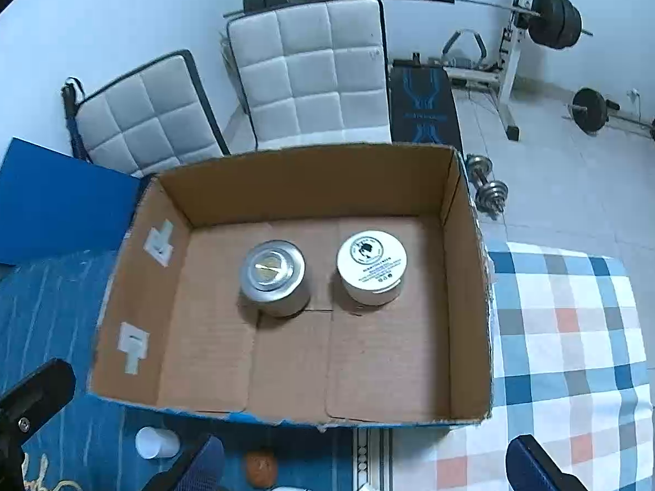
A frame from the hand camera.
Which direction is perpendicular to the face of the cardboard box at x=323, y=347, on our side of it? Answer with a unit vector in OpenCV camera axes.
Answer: [-0.15, -0.54, -0.83]
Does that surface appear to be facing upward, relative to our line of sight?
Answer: Yes.
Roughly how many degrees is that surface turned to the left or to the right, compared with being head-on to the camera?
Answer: 10° left.
